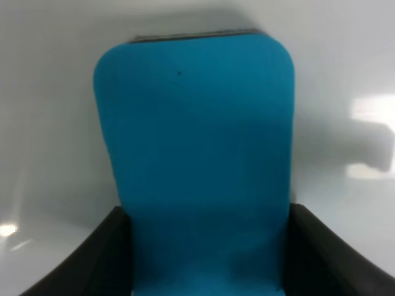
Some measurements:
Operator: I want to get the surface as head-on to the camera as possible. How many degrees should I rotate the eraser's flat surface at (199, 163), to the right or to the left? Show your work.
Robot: Normal (right, down, forward): [-0.02, 0.32, -0.95]
Result: turn it right by 1 degree
